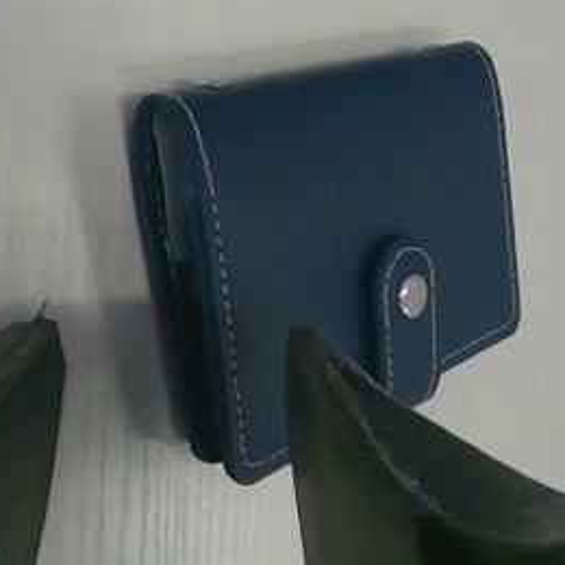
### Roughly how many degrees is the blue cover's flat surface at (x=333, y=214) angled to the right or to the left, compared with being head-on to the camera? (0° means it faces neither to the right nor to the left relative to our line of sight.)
Right by 47 degrees

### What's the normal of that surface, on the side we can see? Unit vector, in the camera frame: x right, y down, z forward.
x=0.68, y=0.07, z=-0.73

